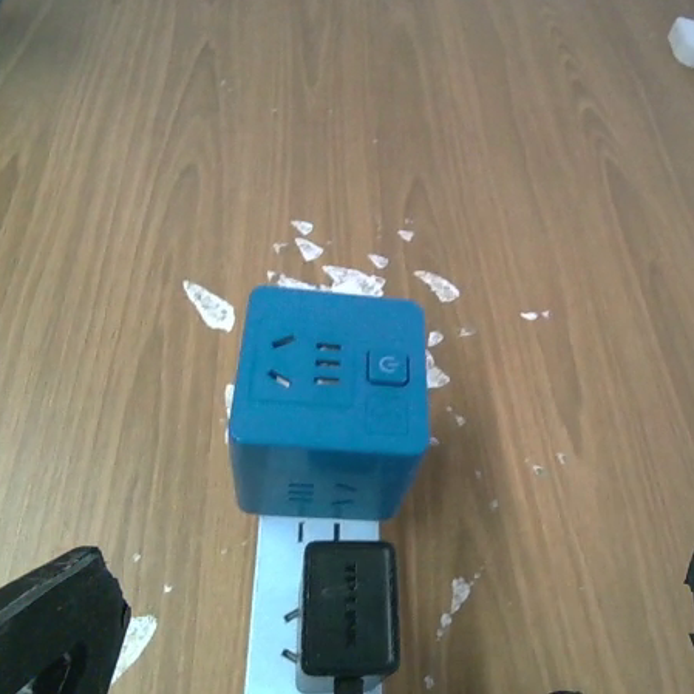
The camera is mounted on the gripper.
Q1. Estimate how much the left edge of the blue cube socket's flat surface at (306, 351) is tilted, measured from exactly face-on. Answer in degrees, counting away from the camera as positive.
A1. -3

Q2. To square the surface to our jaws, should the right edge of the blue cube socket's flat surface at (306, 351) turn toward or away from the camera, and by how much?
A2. Turn it toward the camera by 11 degrees

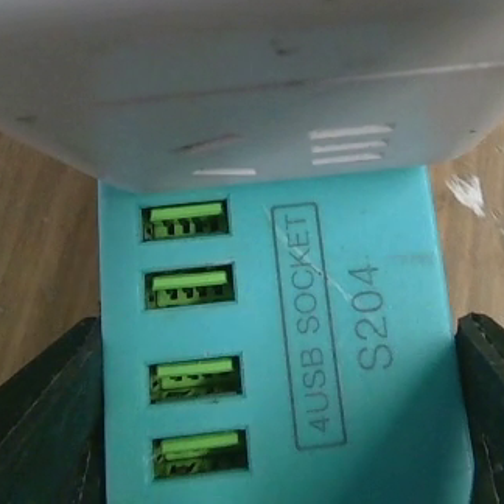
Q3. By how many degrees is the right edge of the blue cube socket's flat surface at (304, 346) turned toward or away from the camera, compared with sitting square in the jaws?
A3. Away by 3 degrees

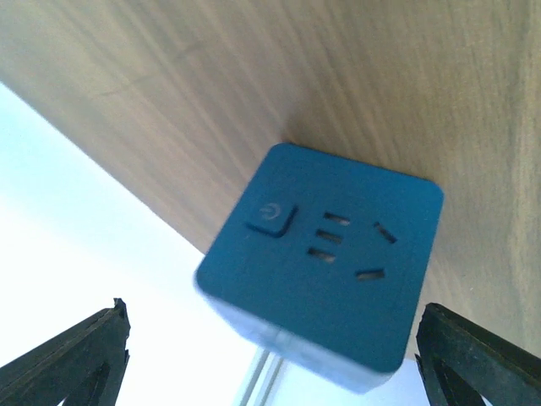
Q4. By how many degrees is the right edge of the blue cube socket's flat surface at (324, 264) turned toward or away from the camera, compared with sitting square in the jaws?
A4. Toward by 7 degrees

